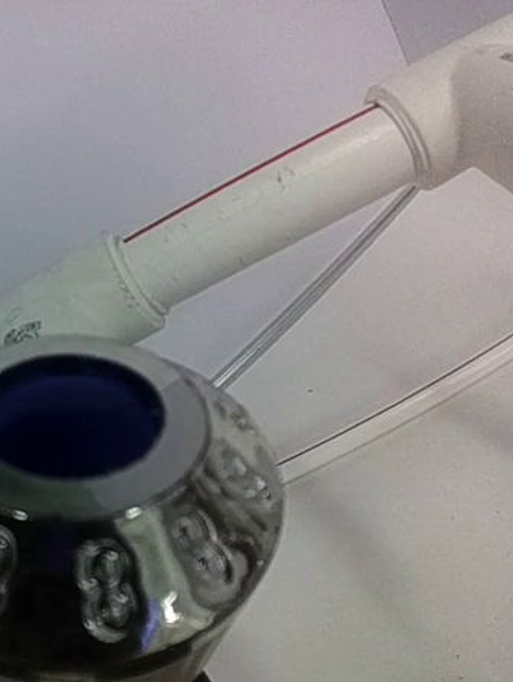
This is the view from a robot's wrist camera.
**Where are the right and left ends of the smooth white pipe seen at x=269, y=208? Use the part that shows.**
x=401, y=133 and x=138, y=285

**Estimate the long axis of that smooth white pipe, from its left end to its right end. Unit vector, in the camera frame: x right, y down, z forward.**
x=0.88, y=-0.47, z=-0.04

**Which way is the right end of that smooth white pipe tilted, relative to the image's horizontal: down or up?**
Up

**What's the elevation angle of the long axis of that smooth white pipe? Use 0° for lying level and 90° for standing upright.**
0 degrees

